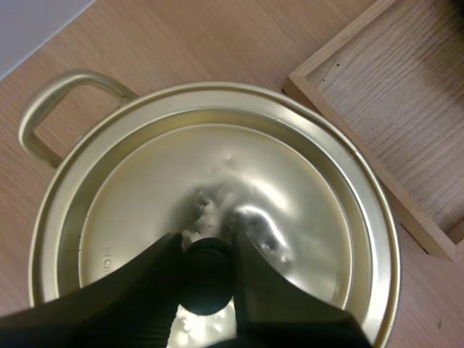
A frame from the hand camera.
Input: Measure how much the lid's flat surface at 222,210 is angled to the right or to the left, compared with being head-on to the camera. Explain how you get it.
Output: Normal (right, down, forward): [-0.06, -0.04, -1.00]
Result: Left by 5°
